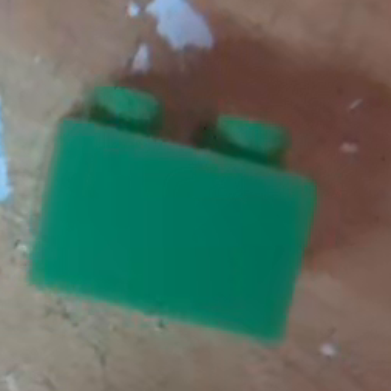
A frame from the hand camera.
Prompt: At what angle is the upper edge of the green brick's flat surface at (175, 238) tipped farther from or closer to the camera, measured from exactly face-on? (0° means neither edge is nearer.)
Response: 5° closer to the camera

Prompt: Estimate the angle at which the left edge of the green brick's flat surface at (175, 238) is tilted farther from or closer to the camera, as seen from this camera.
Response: 7° closer to the camera

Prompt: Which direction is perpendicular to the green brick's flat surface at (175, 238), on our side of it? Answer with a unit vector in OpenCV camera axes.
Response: (0.14, 0.04, -0.99)

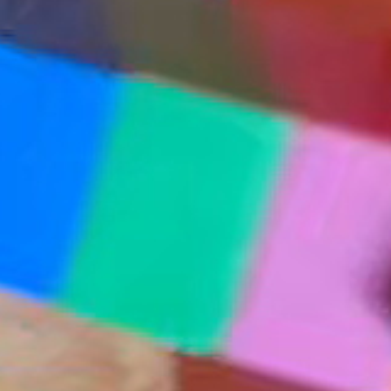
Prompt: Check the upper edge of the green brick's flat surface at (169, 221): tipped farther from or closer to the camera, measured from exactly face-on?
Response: Closer to the camera

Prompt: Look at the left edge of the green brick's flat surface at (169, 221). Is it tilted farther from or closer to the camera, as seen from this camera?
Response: Closer to the camera

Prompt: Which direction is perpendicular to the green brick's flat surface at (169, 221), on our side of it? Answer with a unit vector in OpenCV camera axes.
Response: (0.15, 0.52, -0.84)

